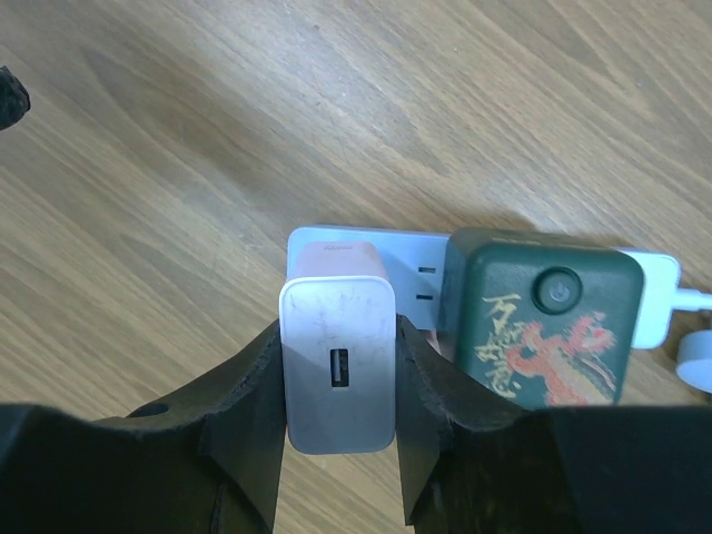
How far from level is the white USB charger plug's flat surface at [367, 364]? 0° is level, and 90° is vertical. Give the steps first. Normal (right, down, forward): [0.04, 0.16, -0.99]
Up: [-0.10, 0.19, -0.98]
Result: 8°
